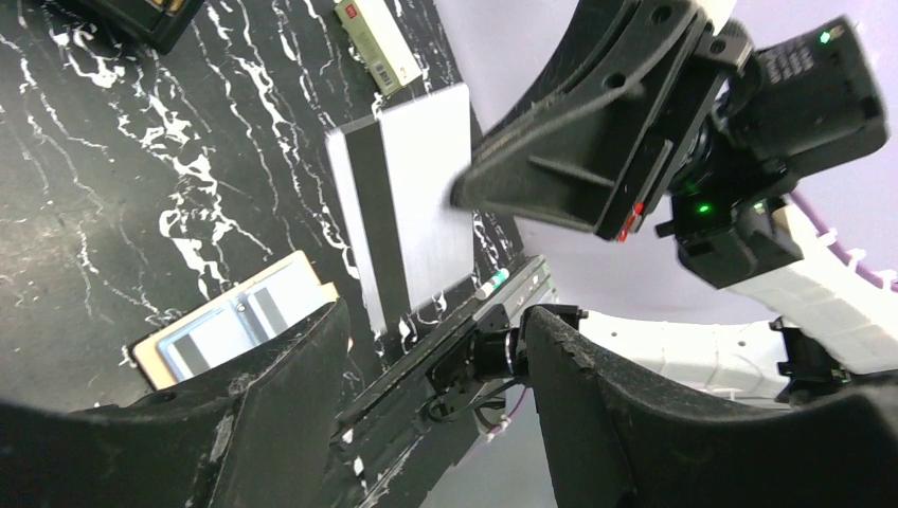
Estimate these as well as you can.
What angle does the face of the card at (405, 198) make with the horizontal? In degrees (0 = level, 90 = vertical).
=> 39°.
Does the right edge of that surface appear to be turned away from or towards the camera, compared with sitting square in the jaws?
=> Away.
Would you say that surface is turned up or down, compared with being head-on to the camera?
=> Down.
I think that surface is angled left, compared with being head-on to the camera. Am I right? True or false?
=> False.
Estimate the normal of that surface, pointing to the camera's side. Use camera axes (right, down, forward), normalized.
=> [0.63, 0.43, -0.64]
